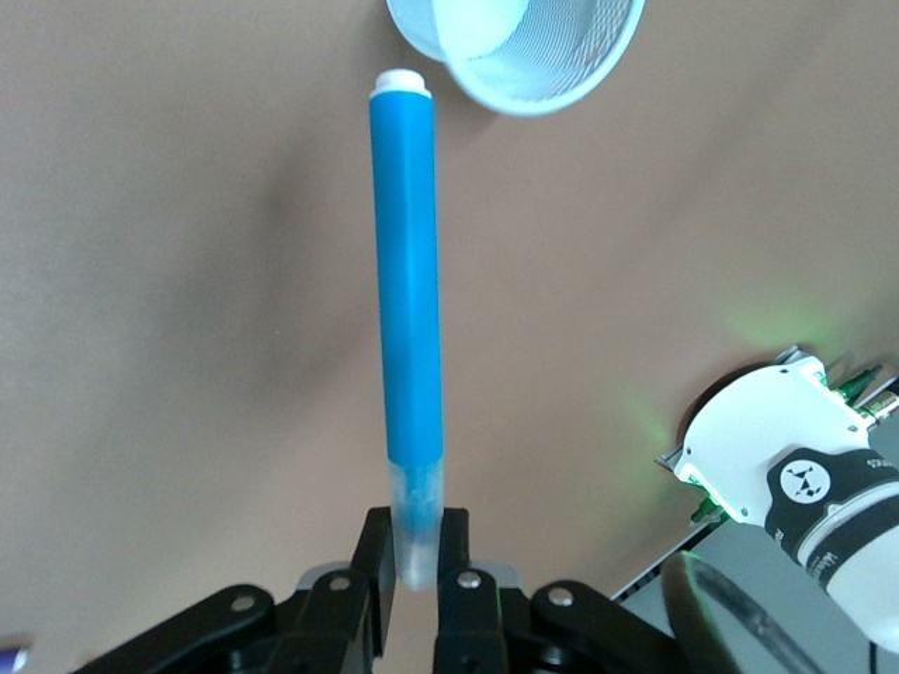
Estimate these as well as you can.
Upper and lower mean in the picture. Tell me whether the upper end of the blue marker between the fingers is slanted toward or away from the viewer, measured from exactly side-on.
toward
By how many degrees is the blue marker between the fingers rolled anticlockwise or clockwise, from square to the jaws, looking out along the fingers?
0 degrees
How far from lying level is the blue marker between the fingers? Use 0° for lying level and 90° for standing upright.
21 degrees
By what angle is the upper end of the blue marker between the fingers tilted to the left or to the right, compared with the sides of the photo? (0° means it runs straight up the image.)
left by 1 degree
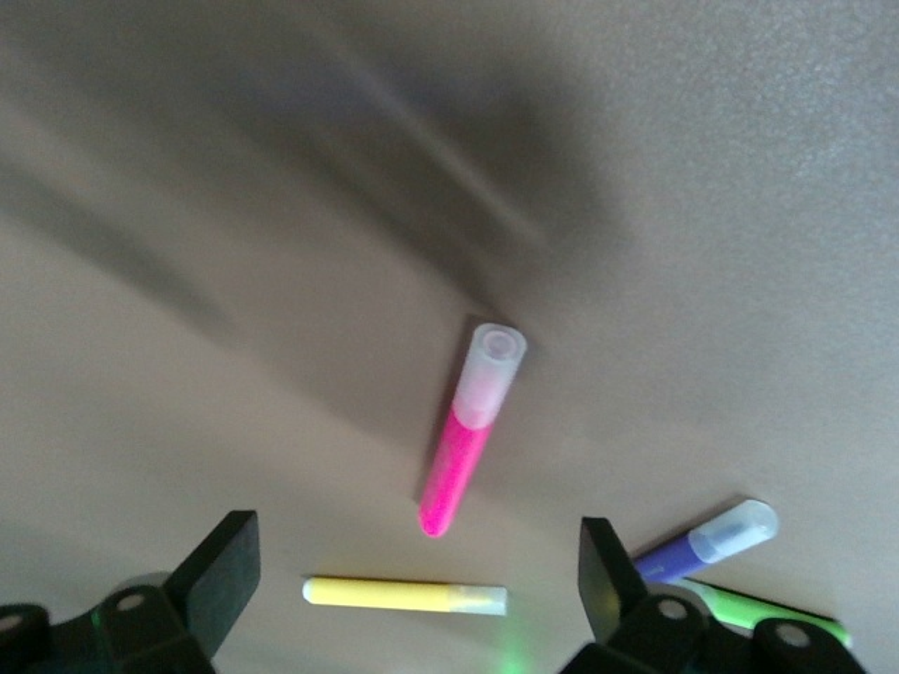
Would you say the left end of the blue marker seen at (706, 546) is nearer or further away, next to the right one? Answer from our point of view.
further away
